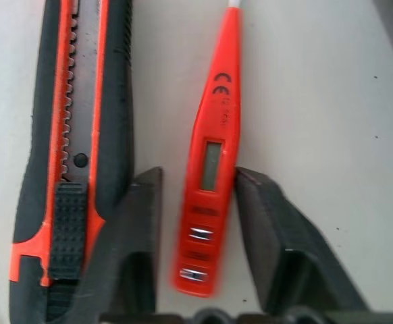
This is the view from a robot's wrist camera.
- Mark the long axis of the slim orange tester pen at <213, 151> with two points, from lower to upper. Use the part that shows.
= <191, 294> and <235, 0>
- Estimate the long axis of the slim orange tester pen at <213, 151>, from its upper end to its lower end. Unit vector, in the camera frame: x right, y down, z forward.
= x=-0.15, y=0.99, z=0.00
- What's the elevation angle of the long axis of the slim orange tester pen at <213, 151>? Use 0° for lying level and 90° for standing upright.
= 1°
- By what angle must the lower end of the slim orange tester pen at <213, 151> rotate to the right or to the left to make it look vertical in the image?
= turn it right by 9°
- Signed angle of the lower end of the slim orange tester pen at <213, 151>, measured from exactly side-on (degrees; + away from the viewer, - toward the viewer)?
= -4
